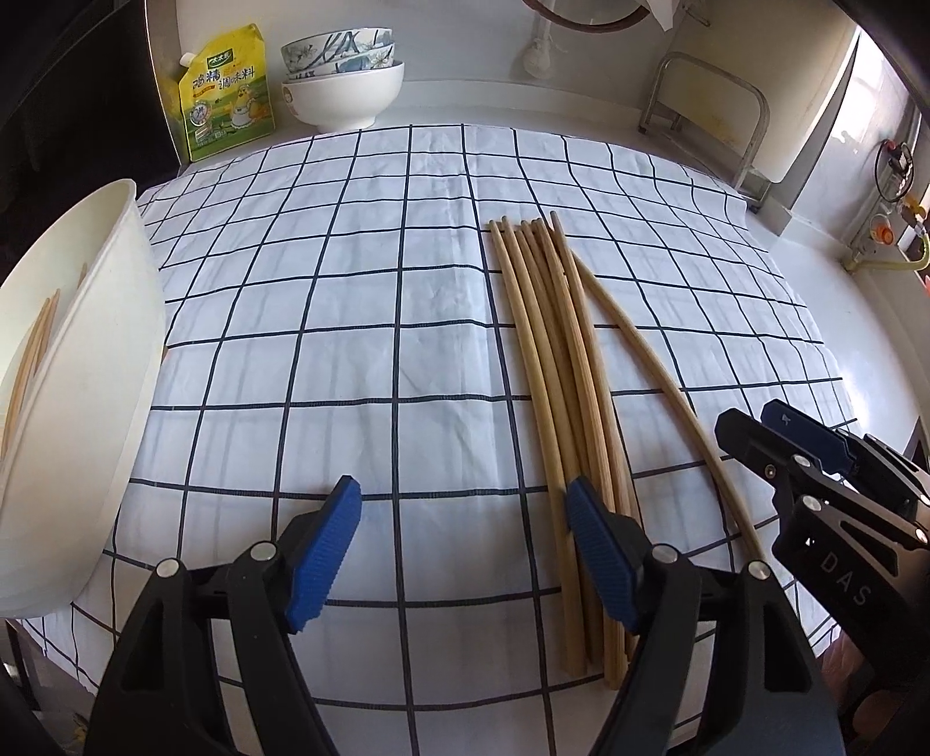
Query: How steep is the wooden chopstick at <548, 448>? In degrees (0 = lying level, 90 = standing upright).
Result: 0 degrees
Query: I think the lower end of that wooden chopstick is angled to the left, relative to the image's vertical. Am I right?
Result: no
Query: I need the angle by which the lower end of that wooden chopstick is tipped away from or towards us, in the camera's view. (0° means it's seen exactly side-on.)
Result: 29 degrees towards us
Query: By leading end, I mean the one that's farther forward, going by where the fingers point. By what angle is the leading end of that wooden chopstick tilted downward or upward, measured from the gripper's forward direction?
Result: 45 degrees upward
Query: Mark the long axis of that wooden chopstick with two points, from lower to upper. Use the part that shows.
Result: <579, 676> and <495, 220>
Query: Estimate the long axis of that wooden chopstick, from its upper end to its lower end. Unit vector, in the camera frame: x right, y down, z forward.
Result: x=0.09, y=0.85, z=-0.52
